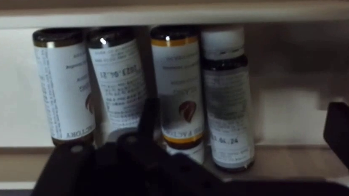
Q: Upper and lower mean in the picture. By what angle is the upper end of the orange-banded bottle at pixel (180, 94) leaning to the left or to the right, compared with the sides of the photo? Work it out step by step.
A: Ends: upper (173, 25); lower (188, 165)
Result: 6 degrees left
